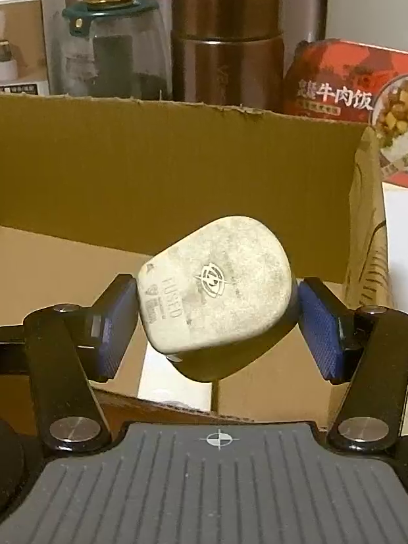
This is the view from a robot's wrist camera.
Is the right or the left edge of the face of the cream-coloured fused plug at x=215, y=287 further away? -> left
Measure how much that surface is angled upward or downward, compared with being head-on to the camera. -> 22 deg up
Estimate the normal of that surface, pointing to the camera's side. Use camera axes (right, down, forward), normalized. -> x=-0.37, y=-0.38, z=-0.85
